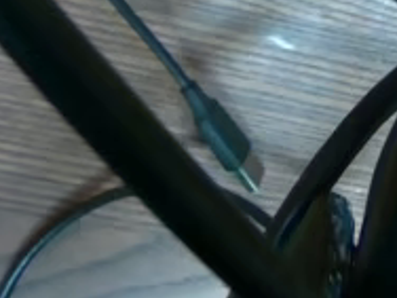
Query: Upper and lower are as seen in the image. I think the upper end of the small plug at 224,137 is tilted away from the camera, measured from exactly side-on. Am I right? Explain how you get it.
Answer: Ends: upper 187,86; lower 260,188
Axis, lower to upper (right, down, forward): (-0.58, -0.79, -0.19)
Result: nope
